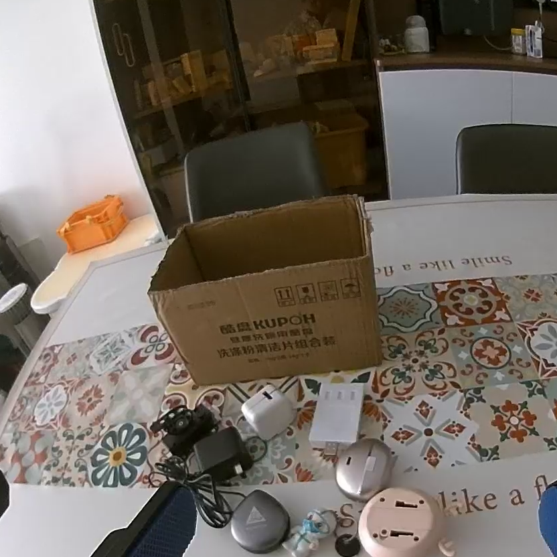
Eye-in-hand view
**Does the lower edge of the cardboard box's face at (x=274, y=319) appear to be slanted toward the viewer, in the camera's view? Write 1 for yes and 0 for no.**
0

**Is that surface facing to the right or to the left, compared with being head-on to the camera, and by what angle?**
left by 7 degrees

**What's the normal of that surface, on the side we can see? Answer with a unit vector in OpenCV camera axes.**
[-0.10, 0.59, -0.80]

